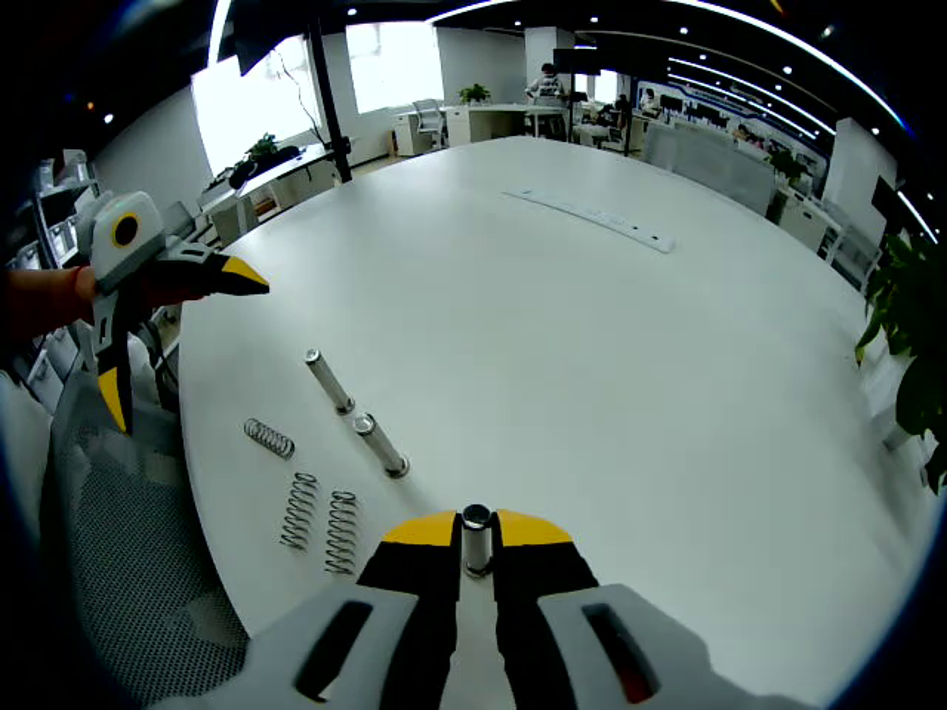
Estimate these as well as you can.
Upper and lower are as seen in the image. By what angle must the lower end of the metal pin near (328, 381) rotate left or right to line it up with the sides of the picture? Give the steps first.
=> Ends: lower (349, 412); upper (308, 350)
Result: Turn it left by 34 degrees
